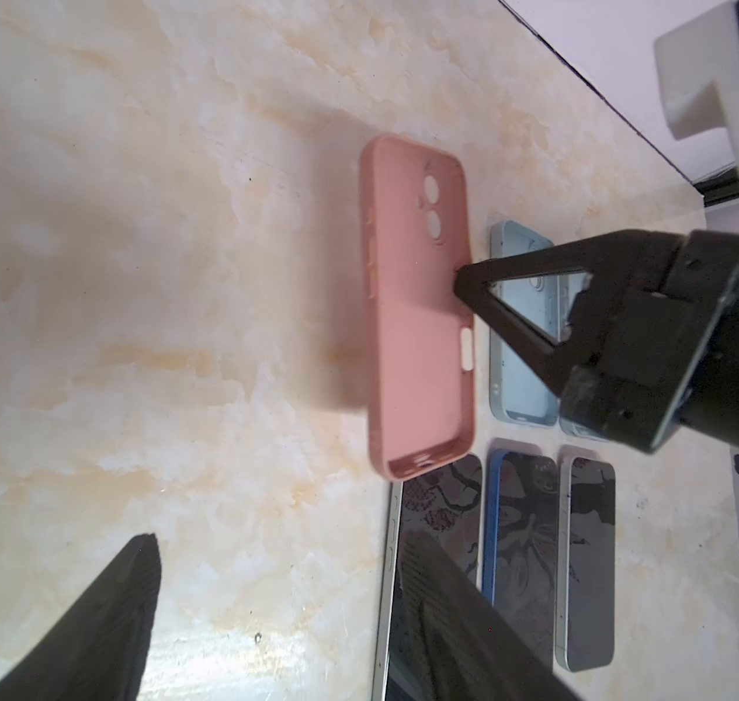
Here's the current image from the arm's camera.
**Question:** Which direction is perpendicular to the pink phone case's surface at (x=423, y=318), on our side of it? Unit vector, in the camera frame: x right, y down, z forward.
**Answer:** [0.71, 0.03, -0.71]

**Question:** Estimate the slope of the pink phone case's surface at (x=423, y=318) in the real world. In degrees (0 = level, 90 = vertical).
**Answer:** 7 degrees

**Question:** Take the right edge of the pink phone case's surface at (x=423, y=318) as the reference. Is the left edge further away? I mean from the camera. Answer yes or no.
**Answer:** no

